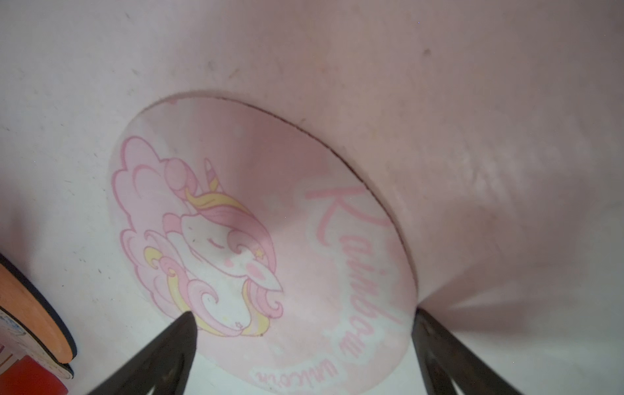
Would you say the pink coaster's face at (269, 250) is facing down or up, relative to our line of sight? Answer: Down.
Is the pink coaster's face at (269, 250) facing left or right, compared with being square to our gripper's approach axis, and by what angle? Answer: 19° left.
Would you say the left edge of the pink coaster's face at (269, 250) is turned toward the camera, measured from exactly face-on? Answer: No.
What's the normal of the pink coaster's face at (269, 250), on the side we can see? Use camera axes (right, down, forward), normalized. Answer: x=-0.31, y=0.40, z=-0.86
